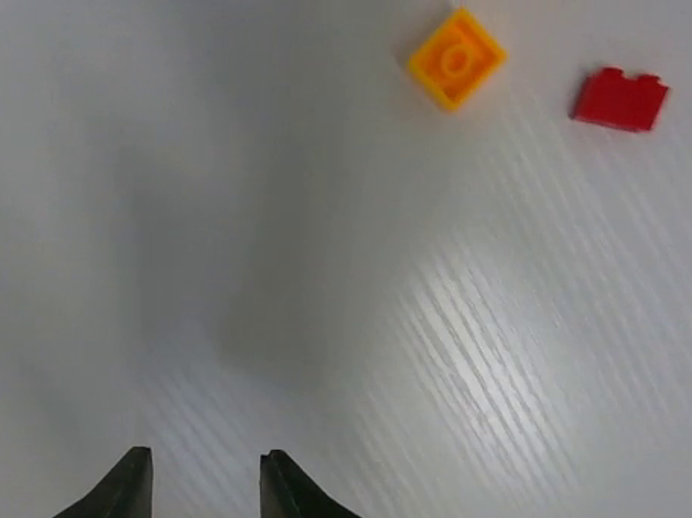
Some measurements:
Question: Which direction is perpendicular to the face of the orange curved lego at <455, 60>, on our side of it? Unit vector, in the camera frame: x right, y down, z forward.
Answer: (-0.06, -0.03, -1.00)

